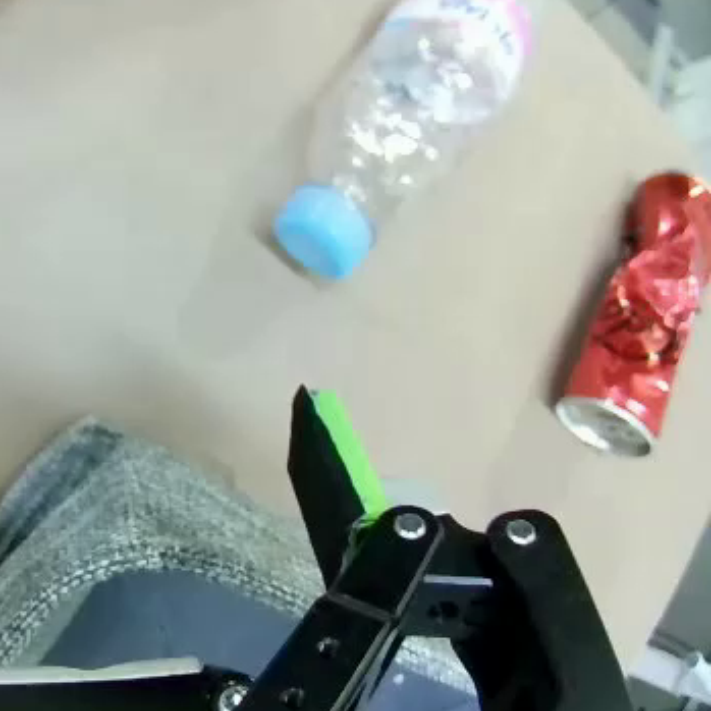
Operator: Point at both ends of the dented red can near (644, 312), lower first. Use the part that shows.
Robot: (592, 446) and (684, 173)
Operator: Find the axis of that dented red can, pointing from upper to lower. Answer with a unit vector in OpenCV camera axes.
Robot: [-0.48, 0.84, -0.24]
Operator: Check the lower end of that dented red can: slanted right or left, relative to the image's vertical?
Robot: left
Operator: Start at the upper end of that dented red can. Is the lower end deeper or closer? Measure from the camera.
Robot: closer
